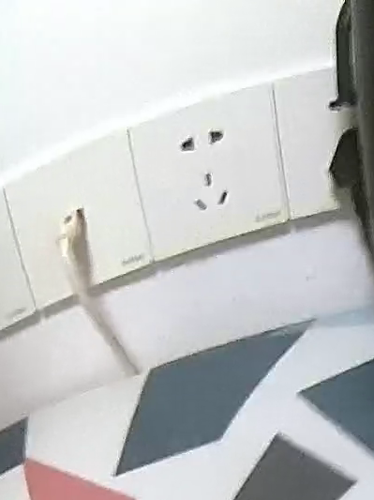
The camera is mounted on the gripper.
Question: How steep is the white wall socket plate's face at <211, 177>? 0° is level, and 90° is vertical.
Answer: 87°

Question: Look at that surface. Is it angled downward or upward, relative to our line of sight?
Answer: down

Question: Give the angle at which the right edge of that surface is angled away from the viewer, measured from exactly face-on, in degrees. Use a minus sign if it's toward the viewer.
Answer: -10

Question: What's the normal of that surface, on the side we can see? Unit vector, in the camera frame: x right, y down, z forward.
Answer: [-0.19, 0.24, -0.95]

